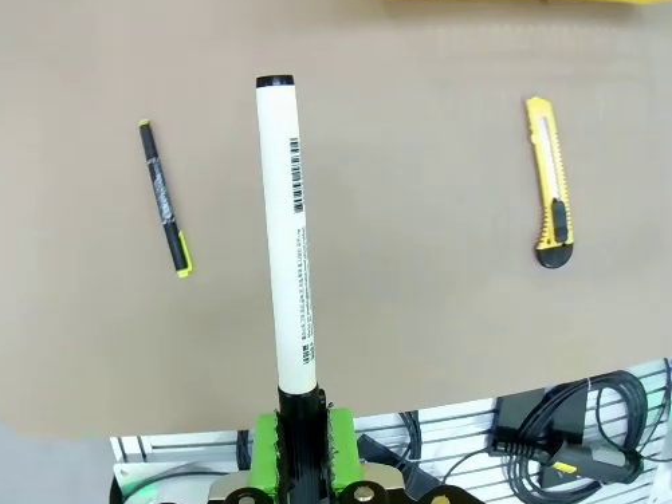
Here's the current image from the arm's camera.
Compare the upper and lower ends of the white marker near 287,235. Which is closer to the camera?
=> Upper
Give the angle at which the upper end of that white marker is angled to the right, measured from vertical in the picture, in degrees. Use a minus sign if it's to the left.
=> -4
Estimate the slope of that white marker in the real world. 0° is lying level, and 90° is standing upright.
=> 7 degrees
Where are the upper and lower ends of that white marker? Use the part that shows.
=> 274,76 and 299,394
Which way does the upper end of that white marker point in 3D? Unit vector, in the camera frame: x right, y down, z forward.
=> [-0.04, -0.96, -0.27]
